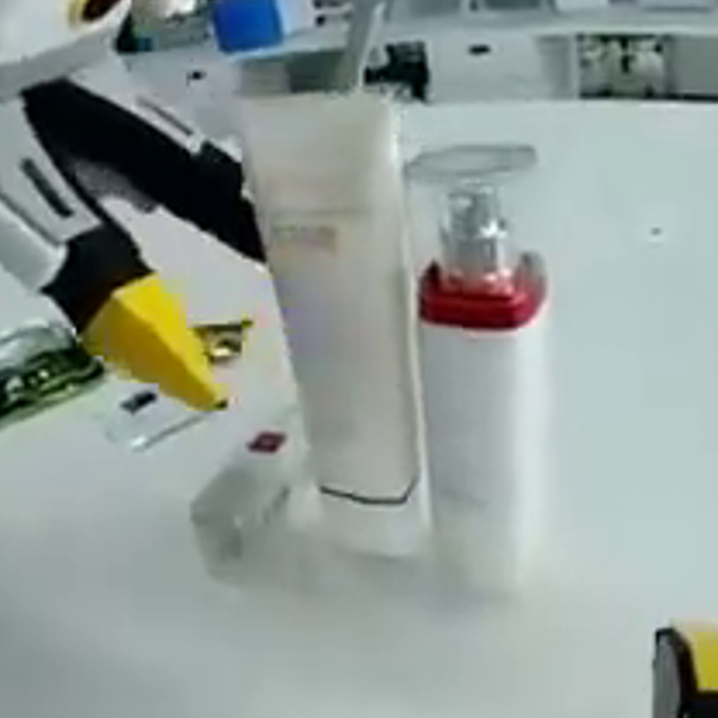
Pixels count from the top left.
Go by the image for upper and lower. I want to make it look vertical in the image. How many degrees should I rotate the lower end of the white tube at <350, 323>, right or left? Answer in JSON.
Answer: {"turn": "left", "degrees": 7}
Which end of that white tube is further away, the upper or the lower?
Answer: The lower end.
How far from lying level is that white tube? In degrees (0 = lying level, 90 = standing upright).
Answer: 87°.
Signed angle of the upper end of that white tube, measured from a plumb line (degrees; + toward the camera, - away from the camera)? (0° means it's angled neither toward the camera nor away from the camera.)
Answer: -2
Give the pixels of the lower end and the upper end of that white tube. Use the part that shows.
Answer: <374, 558> and <317, 90>
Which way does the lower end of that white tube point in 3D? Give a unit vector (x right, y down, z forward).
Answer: (0.10, 0.89, 0.45)
